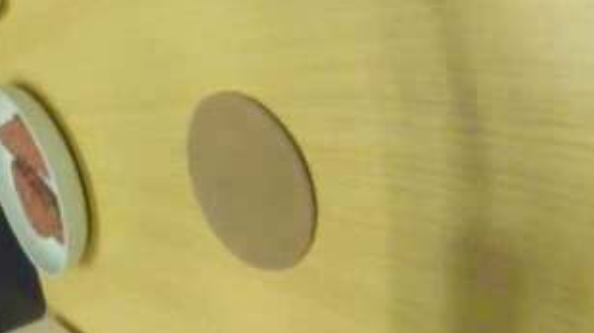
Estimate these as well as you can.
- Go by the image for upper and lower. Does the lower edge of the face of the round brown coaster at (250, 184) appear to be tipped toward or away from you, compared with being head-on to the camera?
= Away from me
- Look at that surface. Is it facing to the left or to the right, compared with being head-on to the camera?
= To the left
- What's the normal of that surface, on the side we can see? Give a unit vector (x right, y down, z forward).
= [-0.71, 0.18, -0.68]
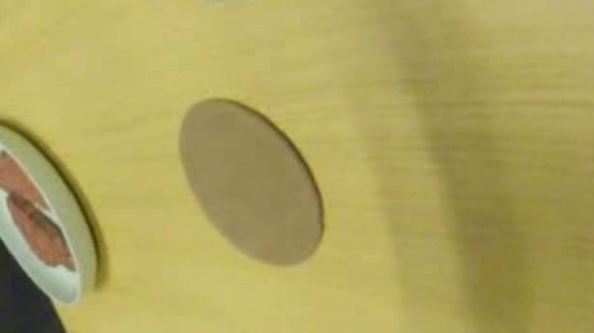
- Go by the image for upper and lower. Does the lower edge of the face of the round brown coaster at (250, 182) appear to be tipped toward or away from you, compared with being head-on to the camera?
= Away from me
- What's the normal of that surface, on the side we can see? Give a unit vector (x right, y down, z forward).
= [-0.65, 0.34, -0.68]
